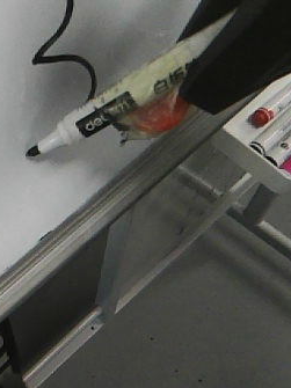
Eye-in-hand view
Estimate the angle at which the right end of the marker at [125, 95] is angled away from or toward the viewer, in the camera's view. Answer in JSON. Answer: {"direction": "toward", "degrees": 17}
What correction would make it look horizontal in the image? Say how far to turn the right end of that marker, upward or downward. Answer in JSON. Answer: {"turn": "down", "degrees": 33}
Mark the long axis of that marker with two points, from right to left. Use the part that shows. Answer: [236, 22] and [29, 158]
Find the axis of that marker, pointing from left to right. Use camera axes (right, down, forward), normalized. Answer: x=0.83, y=-0.44, z=-0.34
